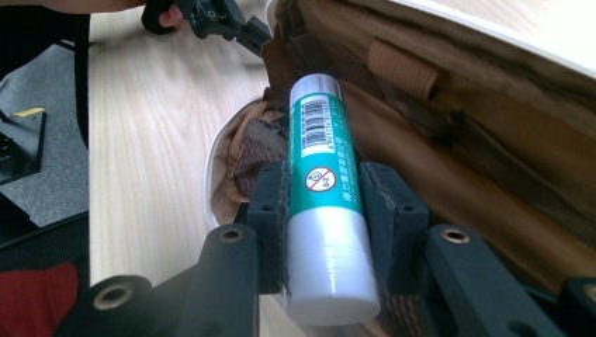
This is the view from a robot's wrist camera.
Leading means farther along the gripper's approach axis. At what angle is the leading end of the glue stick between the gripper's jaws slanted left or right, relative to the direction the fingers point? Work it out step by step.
Ends: upper x=311, y=74; lower x=337, y=324
Axis, lower to upper (right, down, forward): x=-0.03, y=-0.77, z=0.64
Fingers: x=-0.01, y=-0.31, z=0.95
Result: 2 degrees left
